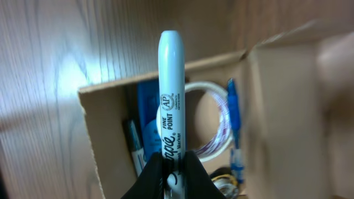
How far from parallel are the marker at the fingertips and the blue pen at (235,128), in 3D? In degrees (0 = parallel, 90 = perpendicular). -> 18°
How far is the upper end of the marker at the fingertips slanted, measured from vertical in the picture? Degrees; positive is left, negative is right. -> 1
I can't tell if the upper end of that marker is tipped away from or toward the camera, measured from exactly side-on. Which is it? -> toward
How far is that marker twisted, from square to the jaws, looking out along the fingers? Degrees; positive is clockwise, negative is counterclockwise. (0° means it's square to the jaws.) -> -1
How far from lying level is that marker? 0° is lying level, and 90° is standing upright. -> 1°
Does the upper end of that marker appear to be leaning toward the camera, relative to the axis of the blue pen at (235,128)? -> no
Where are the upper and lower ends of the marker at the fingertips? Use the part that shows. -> (171,30) and (173,198)
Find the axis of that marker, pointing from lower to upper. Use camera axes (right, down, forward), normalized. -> [-0.01, -0.98, -0.18]
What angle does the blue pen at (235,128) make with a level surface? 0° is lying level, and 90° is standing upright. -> 17°
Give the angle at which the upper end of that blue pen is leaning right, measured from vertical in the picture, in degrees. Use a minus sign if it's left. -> -3
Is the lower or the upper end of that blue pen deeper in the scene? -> lower
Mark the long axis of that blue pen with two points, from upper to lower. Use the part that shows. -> (232,78) and (238,183)
